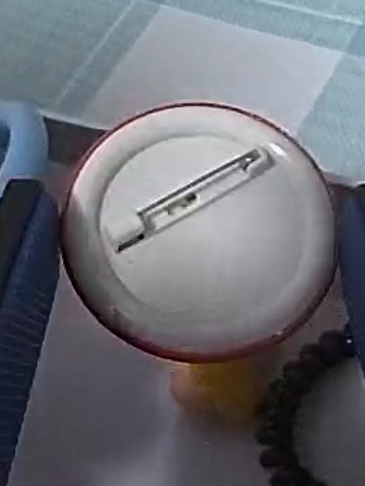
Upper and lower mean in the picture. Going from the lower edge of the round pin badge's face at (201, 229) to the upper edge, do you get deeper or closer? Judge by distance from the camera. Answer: deeper
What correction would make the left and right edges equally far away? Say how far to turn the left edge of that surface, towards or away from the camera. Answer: 0°
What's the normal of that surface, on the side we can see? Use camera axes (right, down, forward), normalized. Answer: [-0.02, -0.29, -0.96]
